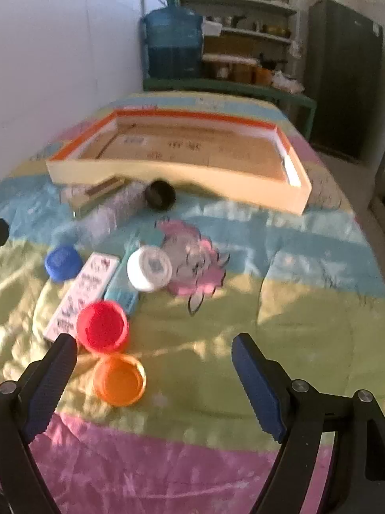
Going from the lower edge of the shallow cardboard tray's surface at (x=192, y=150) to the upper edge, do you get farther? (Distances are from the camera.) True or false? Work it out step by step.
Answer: Normal (right, down, forward): [0.08, -0.66, -0.75]
Result: true
